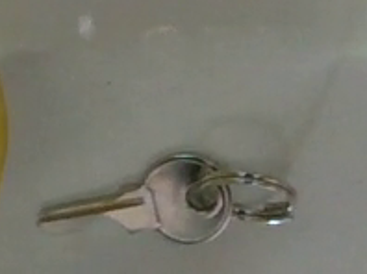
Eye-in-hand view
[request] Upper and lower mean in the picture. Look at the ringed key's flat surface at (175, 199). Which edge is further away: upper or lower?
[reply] the lower edge
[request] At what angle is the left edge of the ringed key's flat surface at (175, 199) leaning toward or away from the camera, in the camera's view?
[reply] 2 degrees away from the camera
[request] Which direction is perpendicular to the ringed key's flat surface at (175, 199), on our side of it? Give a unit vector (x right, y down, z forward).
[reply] x=-0.02, y=0.63, z=-0.77
